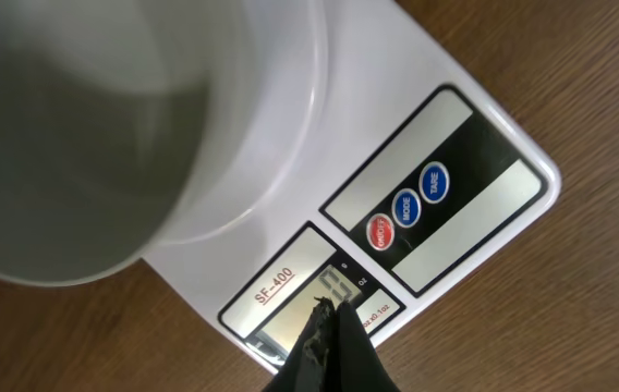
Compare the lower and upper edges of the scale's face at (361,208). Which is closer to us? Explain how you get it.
Normal (right, down, forward): (-0.21, 0.28, -0.94)
Result: upper
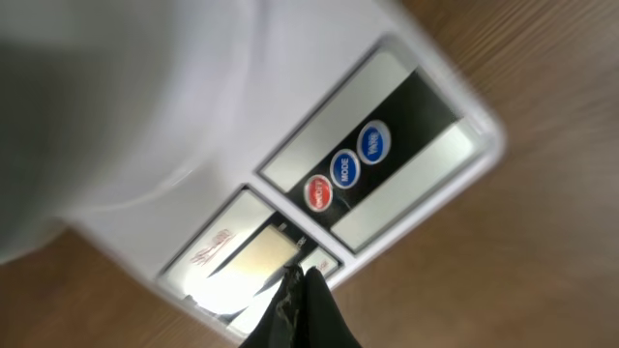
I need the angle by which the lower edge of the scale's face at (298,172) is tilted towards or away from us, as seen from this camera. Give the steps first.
Normal (right, down, forward): (-0.05, 0.39, -0.92)
Result: 23° away
